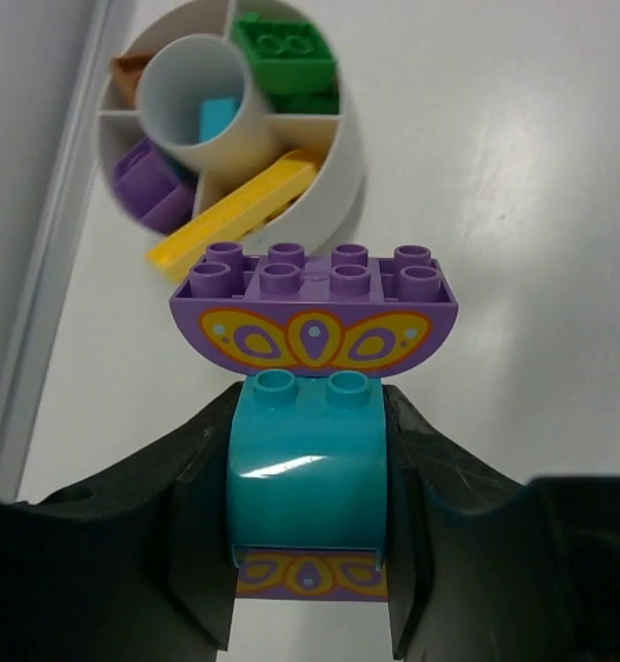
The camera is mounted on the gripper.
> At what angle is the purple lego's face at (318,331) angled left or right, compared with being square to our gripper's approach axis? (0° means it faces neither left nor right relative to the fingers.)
1° left
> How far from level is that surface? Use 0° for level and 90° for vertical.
39°
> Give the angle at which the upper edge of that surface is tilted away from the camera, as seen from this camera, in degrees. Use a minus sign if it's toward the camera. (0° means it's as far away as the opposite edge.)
-30
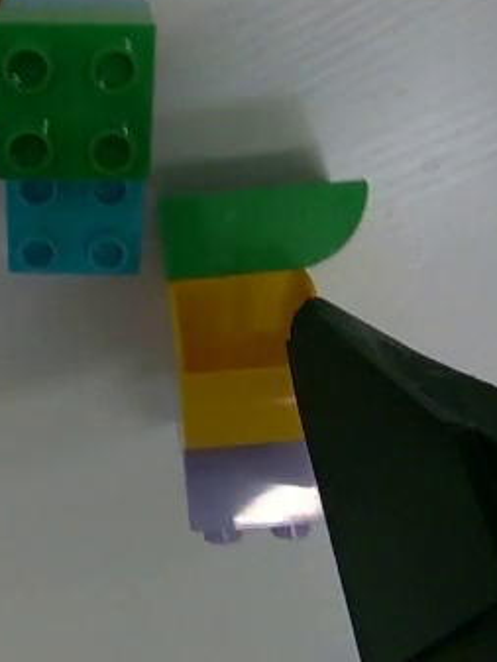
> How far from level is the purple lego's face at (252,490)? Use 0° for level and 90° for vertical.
3°
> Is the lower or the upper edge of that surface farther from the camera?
the lower edge
